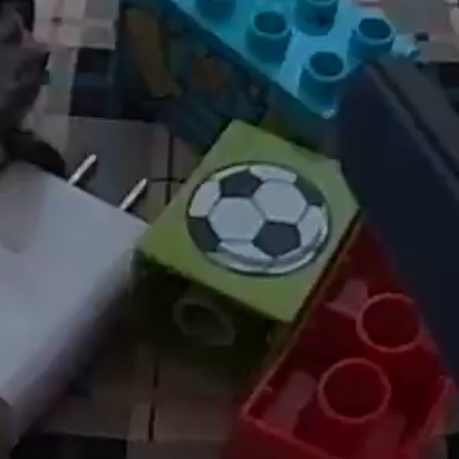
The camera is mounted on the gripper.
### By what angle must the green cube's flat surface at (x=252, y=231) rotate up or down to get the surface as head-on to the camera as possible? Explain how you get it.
Normal (right, down, forward): x=0.14, y=-0.59, z=-0.80
Result: Turn it 36 degrees down

